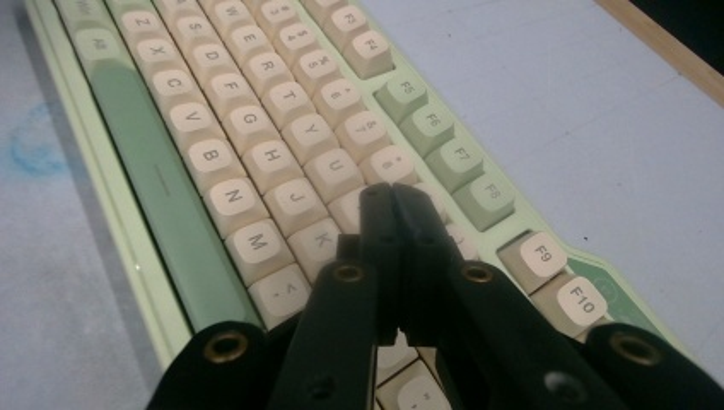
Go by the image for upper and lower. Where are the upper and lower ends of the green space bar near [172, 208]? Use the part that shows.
[106, 61] and [231, 338]
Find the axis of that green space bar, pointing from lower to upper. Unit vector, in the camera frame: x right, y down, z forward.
(-0.53, -0.79, 0.33)
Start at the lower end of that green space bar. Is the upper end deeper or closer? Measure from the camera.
deeper
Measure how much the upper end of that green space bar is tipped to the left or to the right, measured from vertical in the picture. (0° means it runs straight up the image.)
left by 24°
